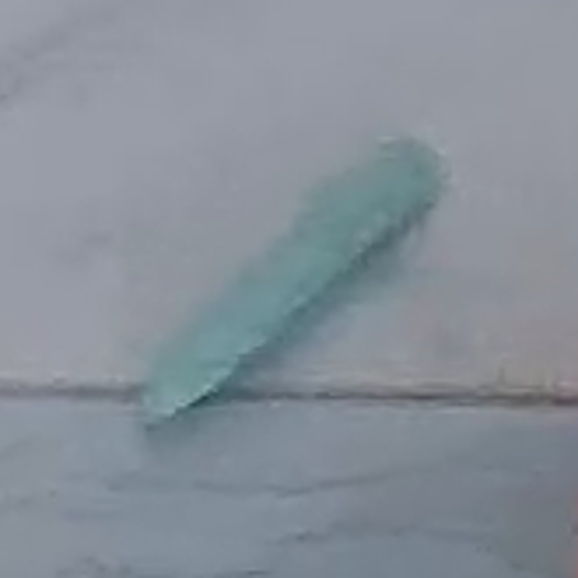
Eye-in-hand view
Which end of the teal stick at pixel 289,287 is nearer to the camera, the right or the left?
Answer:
Left.
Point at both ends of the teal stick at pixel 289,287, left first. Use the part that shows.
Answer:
143,424 and 434,150
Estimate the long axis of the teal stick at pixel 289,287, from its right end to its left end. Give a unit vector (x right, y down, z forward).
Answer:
x=-0.55, y=0.52, z=-0.66
